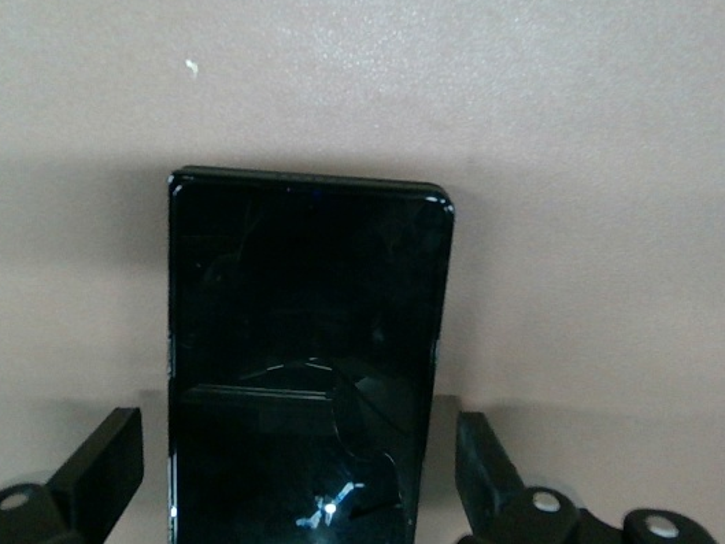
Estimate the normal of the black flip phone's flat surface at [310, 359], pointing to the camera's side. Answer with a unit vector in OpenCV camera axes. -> (0.04, 0.29, -0.96)
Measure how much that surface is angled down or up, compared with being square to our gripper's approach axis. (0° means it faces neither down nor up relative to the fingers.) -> down by 6°
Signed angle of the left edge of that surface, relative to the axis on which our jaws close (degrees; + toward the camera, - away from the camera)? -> -1
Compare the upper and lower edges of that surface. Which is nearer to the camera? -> upper
